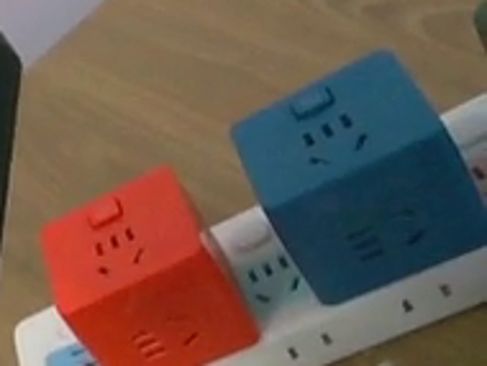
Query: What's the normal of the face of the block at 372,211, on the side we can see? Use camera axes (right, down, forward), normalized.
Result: x=0.23, y=0.58, z=-0.78
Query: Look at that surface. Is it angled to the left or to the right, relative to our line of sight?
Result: To the right.
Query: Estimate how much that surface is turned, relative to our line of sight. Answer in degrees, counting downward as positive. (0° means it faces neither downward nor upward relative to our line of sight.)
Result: 39
